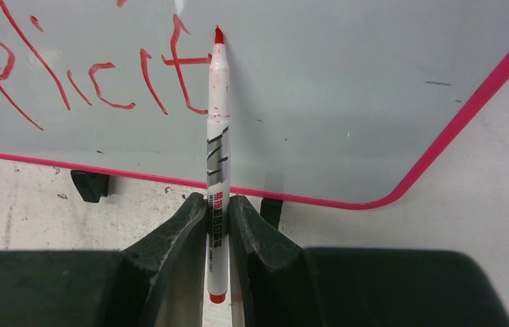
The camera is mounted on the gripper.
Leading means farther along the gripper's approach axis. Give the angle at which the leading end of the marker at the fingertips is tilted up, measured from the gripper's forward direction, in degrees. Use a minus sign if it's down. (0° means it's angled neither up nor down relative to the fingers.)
55
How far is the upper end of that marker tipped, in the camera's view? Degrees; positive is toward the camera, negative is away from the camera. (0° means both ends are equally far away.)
19
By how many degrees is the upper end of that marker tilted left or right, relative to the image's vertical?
0°
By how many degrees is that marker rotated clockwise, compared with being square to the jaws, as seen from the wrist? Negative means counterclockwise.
0
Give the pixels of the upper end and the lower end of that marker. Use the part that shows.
(218,26) and (218,302)
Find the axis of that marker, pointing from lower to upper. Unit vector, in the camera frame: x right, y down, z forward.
x=0.03, y=-0.96, z=-0.26
